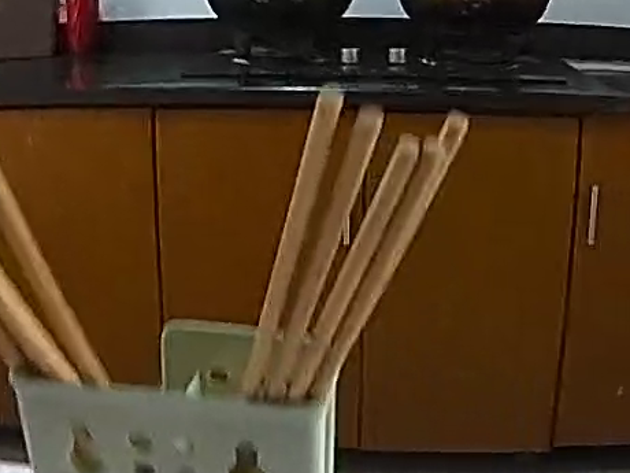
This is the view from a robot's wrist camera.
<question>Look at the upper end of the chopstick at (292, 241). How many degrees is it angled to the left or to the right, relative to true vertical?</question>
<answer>12 degrees to the right</answer>
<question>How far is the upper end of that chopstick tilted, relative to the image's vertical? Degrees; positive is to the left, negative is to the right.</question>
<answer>-15</answer>
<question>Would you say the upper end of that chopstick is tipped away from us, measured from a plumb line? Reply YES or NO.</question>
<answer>NO</answer>
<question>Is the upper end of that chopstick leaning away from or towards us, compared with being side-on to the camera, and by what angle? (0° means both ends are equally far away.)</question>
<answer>43 degrees towards us</answer>
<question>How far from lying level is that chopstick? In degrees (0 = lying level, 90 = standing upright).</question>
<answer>61 degrees</answer>
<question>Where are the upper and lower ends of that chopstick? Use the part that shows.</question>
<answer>(335, 85) and (249, 397)</answer>
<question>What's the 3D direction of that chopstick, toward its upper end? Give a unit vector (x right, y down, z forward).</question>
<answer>[0.22, -0.72, -0.65]</answer>
